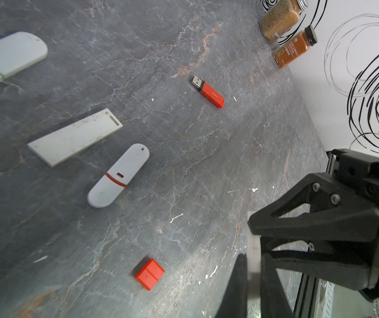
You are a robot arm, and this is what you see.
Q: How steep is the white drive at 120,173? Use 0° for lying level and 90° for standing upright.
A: 1°
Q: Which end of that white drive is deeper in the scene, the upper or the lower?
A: Upper
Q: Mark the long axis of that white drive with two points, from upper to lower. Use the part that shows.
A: 144,145 and 92,206
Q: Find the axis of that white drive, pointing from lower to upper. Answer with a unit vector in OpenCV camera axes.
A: x=0.44, y=-0.73, z=0.52
